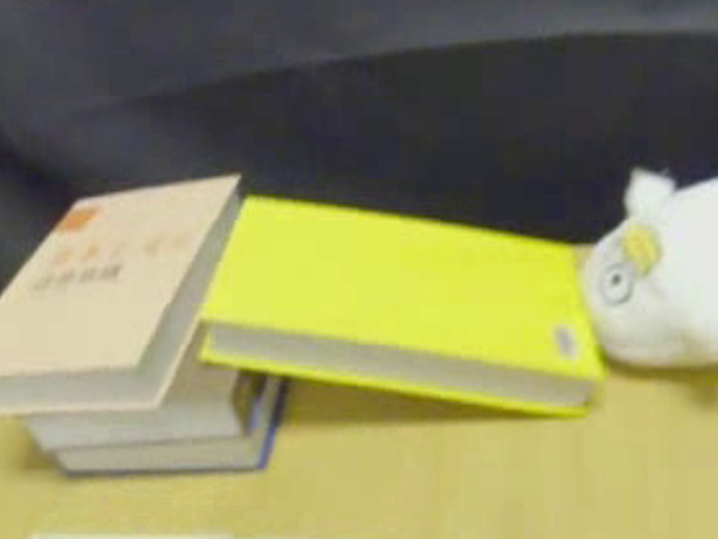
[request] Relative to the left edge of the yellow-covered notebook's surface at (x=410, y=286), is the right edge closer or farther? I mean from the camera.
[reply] farther
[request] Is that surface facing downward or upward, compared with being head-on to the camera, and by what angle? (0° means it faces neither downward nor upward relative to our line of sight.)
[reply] up by 54°
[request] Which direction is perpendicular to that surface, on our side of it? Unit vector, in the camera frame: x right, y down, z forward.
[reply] x=0.16, y=-0.80, z=-0.57
